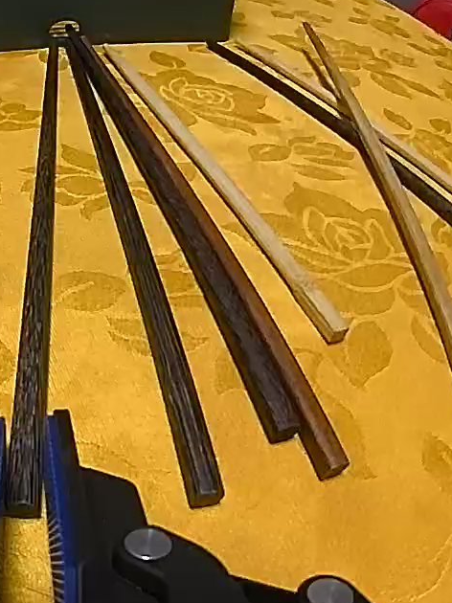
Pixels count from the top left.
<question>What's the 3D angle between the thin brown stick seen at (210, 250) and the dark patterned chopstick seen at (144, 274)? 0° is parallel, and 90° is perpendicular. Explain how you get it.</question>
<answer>Ends: upper (67, 35); lower (331, 477)
Axis, lower to upper (right, down, forward): (-0.40, -0.71, 0.58)
Other ends: upper (67, 46); lower (207, 505)
Other axis, lower to upper: (-0.30, -0.71, 0.63)
Result: 7 deg</answer>
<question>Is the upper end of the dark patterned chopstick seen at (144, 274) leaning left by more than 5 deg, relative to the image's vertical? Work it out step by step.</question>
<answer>Ends: upper (67, 46); lower (207, 505)
Result: Yes</answer>
